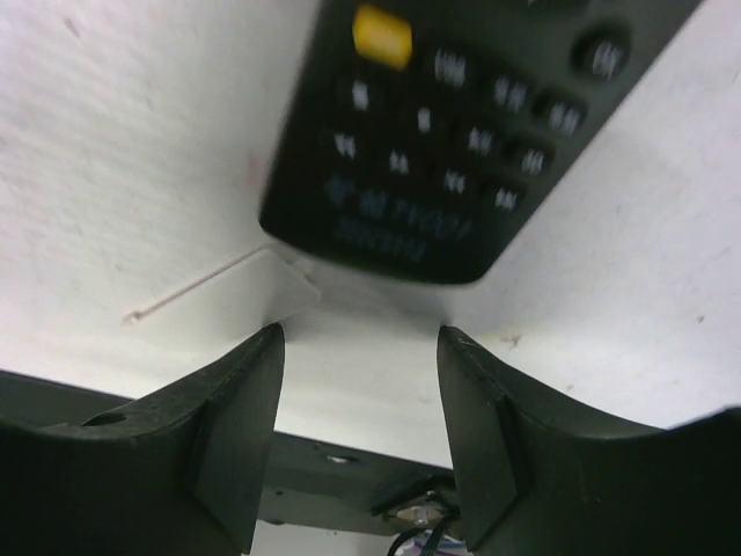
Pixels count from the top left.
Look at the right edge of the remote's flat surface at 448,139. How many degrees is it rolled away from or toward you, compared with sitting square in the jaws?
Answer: Away by 3°.
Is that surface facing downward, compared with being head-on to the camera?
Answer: Yes.
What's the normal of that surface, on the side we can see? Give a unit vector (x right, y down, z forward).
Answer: (0.05, 0.72, -0.69)
